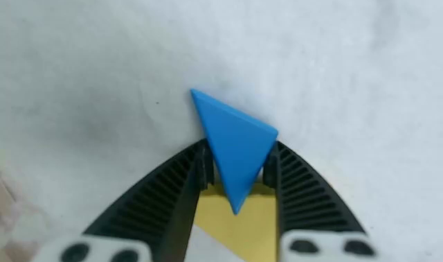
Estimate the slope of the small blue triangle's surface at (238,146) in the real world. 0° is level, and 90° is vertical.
7°
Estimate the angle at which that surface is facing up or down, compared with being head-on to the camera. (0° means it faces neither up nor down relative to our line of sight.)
Down by 23°
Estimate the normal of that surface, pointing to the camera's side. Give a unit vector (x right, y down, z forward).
(-0.02, 0.35, -0.94)
